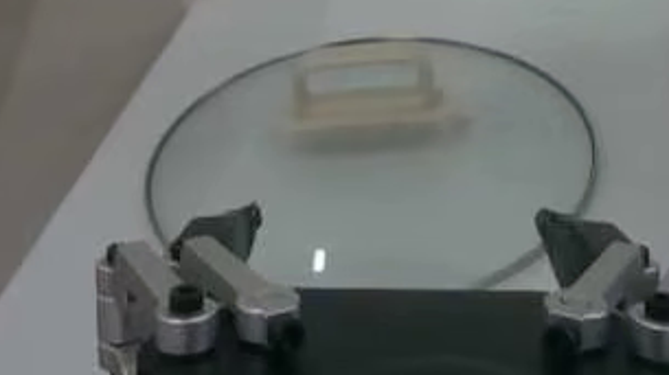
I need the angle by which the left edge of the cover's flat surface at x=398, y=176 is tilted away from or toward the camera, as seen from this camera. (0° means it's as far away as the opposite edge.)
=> 7 degrees away from the camera.
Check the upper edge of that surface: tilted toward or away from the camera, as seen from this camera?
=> Away from the camera.
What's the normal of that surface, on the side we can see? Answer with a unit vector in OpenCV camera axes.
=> (-0.12, -0.76, -0.64)
